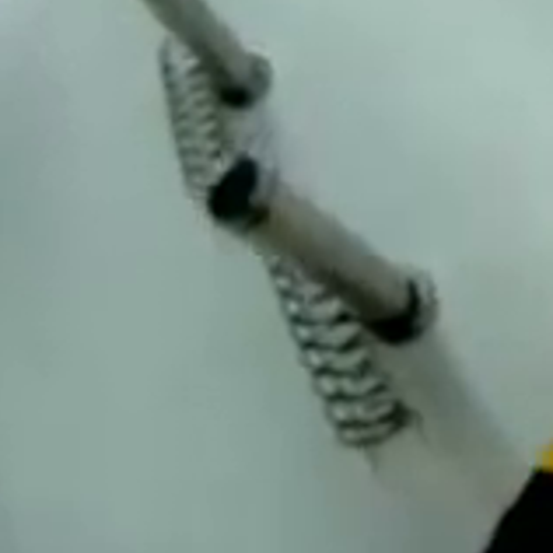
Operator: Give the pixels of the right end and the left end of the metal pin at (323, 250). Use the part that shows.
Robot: (429, 324) and (222, 170)
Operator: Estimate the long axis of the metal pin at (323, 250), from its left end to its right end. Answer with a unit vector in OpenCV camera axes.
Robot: [0.55, 0.31, 0.77]
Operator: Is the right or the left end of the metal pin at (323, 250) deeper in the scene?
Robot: The right end
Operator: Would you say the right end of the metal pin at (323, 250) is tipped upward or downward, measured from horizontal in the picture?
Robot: Downward
